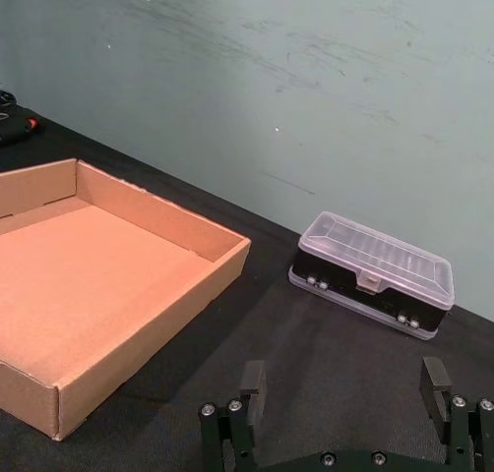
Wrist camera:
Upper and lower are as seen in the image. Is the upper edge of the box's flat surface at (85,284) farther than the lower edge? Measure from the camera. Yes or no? Yes.
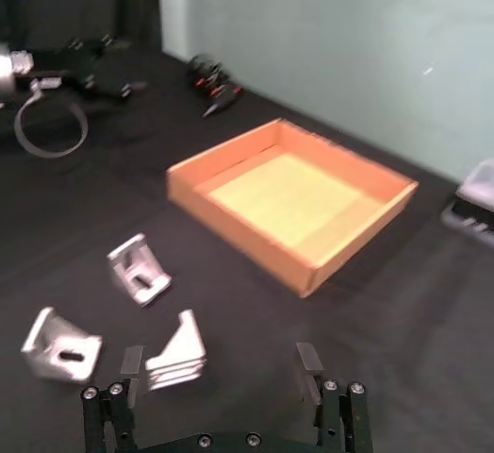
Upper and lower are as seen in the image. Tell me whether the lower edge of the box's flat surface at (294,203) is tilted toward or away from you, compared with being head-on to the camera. Toward.
